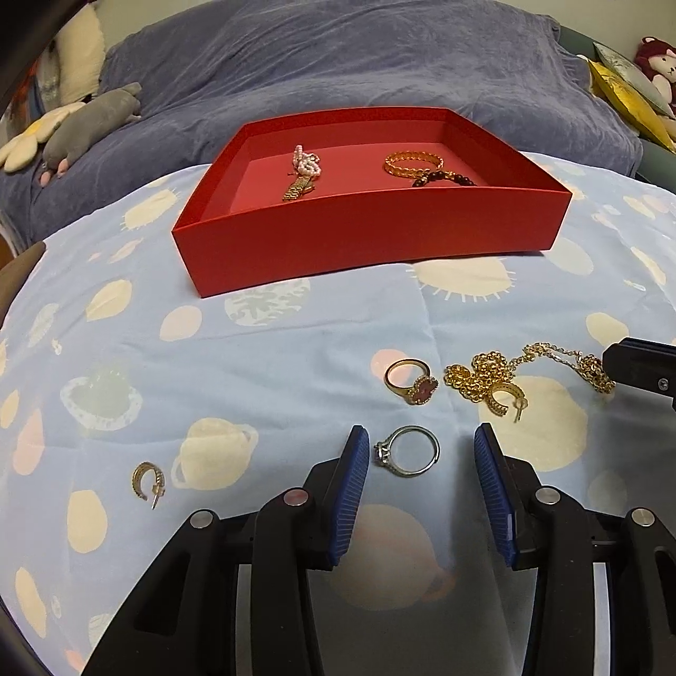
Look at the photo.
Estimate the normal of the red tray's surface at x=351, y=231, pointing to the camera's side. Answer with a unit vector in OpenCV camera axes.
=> (0.13, 0.77, -0.63)
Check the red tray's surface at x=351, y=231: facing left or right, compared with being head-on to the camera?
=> right
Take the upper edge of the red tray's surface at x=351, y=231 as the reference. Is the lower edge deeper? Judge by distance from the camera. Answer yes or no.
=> yes
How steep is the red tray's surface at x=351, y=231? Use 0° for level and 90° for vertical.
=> 90°
